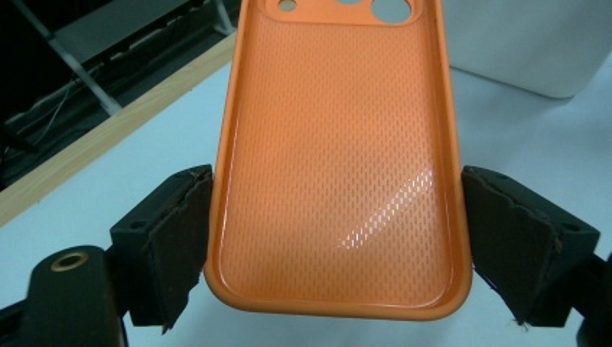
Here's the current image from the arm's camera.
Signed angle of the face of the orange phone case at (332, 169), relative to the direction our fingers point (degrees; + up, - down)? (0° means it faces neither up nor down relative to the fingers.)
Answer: 35
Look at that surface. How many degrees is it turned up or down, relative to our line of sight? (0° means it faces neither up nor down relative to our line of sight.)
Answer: Up by 18°
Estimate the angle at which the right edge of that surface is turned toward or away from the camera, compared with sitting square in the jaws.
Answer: Toward by 2°
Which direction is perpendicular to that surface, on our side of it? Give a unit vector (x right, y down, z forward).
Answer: (-0.03, -0.30, -0.95)
